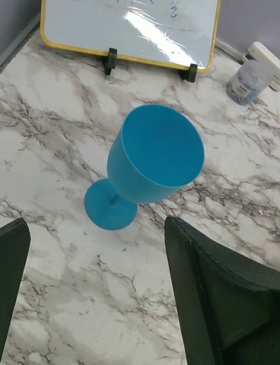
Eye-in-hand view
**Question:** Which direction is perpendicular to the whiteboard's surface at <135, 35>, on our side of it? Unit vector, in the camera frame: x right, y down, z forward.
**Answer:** (0.35, 0.17, -0.92)

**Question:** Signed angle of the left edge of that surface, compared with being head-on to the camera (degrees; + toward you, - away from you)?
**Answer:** 20

